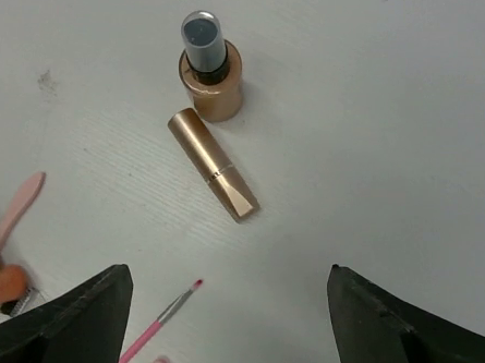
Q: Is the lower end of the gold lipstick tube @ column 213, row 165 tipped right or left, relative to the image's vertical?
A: right
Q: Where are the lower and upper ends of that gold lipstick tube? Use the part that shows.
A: column 247, row 216 and column 178, row 112
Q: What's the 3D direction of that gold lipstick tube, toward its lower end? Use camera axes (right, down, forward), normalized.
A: [0.56, 0.83, -0.06]
